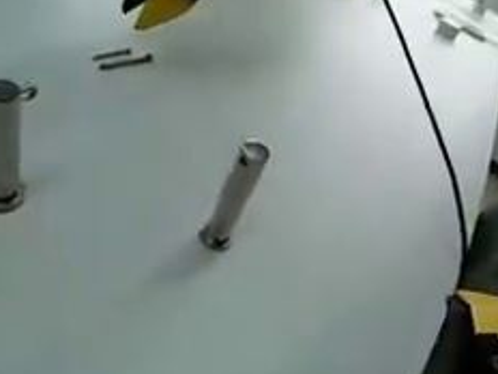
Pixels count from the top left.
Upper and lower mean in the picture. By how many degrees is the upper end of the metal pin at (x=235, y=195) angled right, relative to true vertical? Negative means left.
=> -1
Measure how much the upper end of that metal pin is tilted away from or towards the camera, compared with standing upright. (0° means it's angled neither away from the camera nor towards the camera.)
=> 0 degrees
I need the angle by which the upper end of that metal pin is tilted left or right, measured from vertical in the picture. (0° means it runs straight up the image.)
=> 25 degrees right
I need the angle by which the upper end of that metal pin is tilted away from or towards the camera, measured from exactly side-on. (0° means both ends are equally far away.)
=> 41 degrees towards
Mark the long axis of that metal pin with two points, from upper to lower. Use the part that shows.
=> (x=259, y=142) and (x=210, y=247)
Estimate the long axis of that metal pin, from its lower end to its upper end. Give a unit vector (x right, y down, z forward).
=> x=0.33, y=-0.71, z=-0.62
